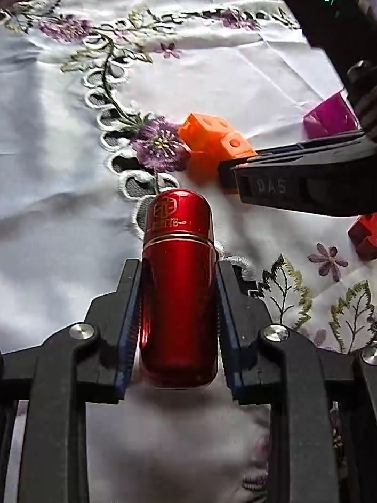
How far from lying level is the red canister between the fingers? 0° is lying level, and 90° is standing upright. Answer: 3 degrees.
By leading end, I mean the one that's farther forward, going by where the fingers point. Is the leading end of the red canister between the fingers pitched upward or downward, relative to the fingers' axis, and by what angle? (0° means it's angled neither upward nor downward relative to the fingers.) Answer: Upward by 38 degrees.
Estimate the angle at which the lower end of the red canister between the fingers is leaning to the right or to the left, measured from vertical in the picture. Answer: To the left by 1 degree.
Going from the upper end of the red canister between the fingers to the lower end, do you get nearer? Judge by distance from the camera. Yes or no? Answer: Yes.
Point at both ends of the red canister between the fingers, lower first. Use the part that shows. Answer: (176, 387) and (179, 189)
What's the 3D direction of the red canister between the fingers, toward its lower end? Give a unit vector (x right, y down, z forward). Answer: x=0.00, y=0.91, z=-0.42
